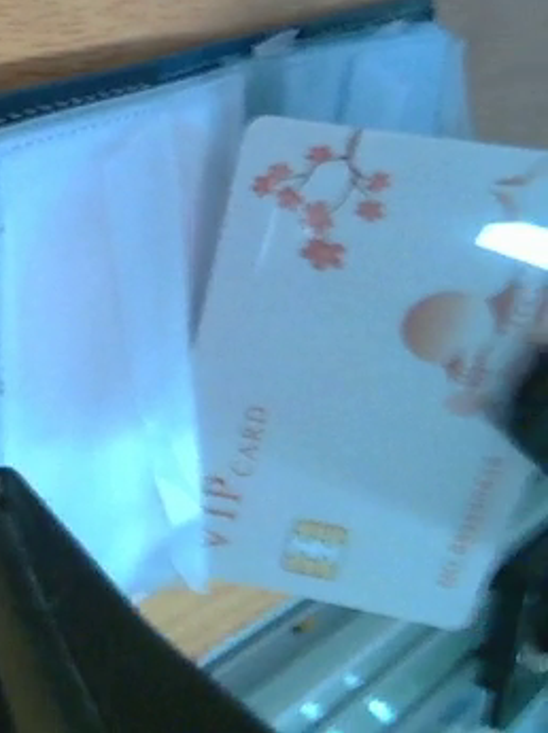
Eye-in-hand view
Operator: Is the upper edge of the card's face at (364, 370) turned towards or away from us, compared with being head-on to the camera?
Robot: towards
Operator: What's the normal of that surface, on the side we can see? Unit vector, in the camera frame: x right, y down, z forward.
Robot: [0.03, 0.39, -0.92]
